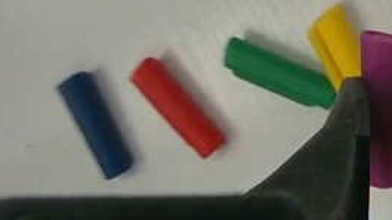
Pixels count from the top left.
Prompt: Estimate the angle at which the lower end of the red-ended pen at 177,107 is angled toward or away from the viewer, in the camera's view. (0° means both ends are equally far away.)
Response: toward by 4°

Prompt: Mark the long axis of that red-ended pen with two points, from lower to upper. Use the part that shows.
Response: 216,149 and 138,64

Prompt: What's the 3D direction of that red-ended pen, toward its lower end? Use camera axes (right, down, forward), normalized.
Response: [0.66, 0.75, -0.04]

